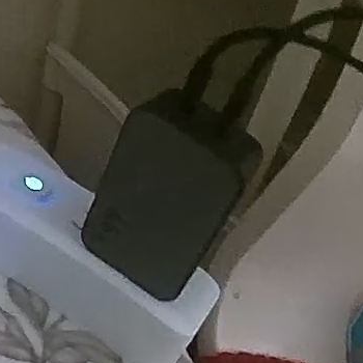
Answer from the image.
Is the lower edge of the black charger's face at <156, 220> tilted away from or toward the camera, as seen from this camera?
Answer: away from the camera
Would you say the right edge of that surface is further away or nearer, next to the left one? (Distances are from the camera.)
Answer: nearer
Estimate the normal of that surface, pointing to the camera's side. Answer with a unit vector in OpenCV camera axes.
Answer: x=-0.32, y=0.38, z=-0.87
